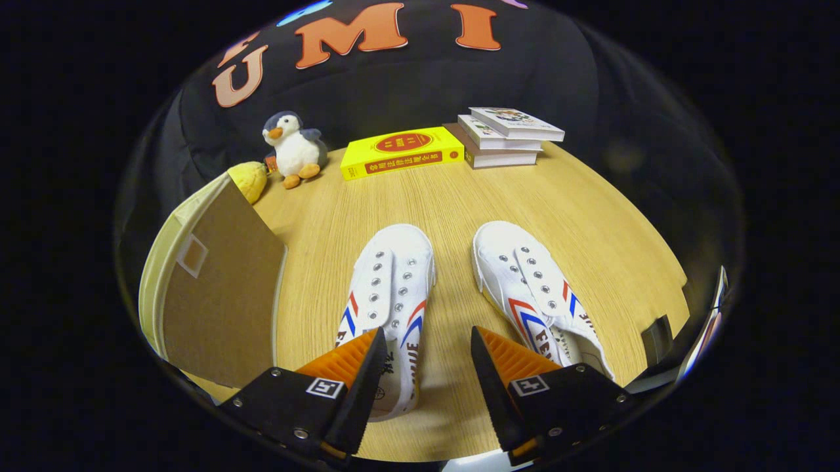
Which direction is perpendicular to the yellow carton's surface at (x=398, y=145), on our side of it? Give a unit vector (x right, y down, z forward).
[-0.11, -0.64, -0.76]

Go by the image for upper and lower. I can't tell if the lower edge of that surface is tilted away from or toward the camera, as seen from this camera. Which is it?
Toward the camera

